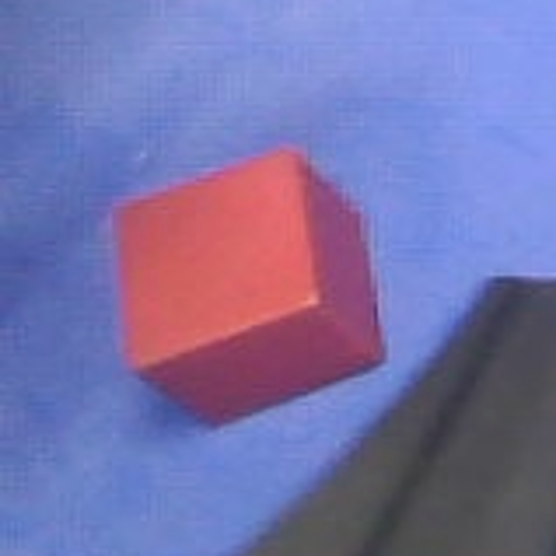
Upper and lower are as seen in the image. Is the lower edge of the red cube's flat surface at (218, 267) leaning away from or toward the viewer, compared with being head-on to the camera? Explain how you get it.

Normal (right, down, forward): (-0.38, -0.36, -0.85)
Result: toward

